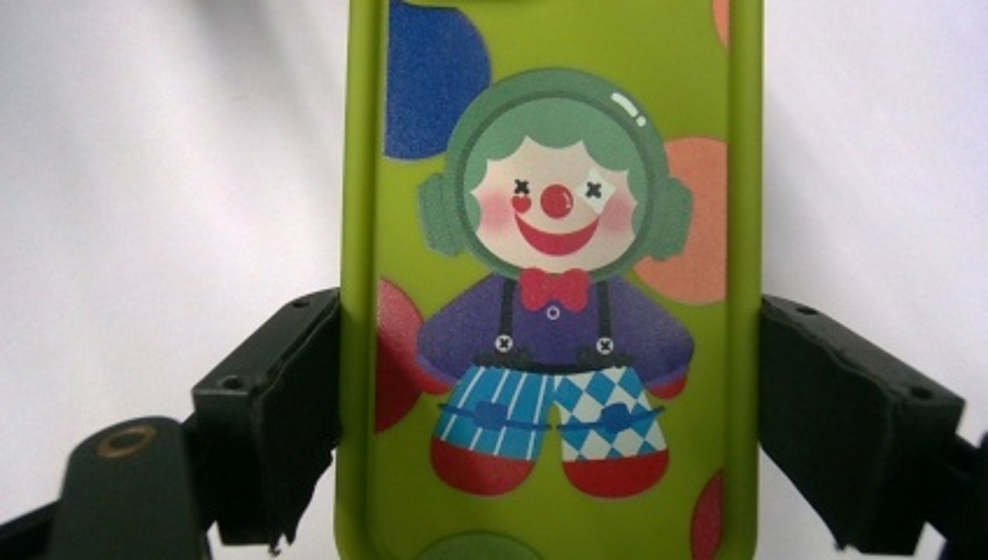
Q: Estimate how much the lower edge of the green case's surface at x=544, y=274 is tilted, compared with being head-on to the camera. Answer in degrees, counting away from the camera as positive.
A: -3
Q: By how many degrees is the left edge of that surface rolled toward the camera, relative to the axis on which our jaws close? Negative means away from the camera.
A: 0
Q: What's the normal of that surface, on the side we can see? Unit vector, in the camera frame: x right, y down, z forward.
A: x=0.00, y=-0.05, z=-1.00
